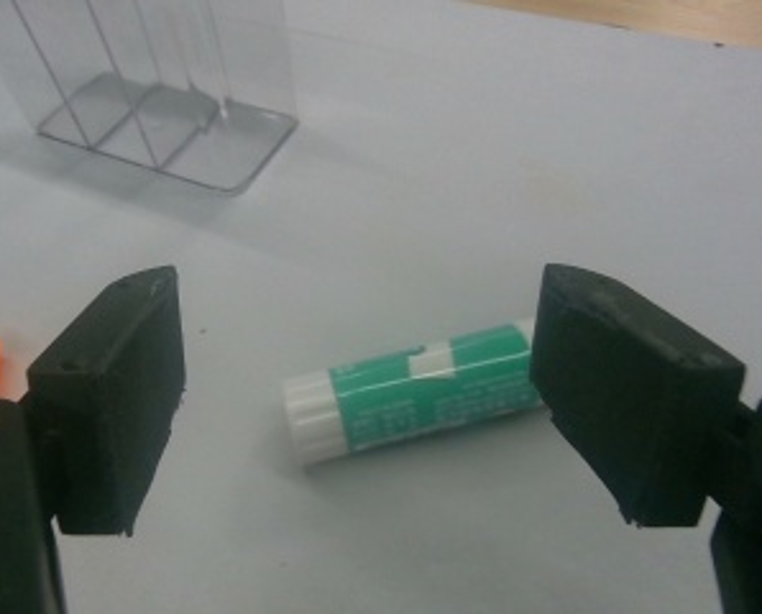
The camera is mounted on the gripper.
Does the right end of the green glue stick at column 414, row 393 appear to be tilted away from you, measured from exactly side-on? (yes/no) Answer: Yes
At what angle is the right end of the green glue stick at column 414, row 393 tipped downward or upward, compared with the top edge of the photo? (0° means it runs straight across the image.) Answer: Up by 15 degrees
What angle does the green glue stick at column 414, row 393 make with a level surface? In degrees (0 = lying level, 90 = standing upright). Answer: 1 degree
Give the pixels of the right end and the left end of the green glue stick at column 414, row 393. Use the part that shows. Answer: column 546, row 358 and column 289, row 426
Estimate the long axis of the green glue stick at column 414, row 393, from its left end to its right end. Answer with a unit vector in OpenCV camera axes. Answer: (0.95, -0.24, 0.18)
